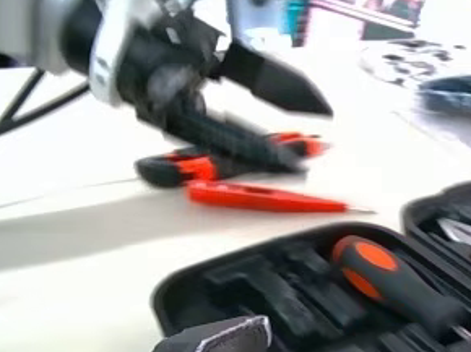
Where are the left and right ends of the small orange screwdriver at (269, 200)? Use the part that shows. (185, 190) and (348, 208)
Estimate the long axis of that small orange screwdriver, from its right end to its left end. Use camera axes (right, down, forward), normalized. [-1.00, -0.09, 0.02]
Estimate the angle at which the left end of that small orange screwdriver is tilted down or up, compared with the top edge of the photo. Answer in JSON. {"direction": "up", "degrees": 6}
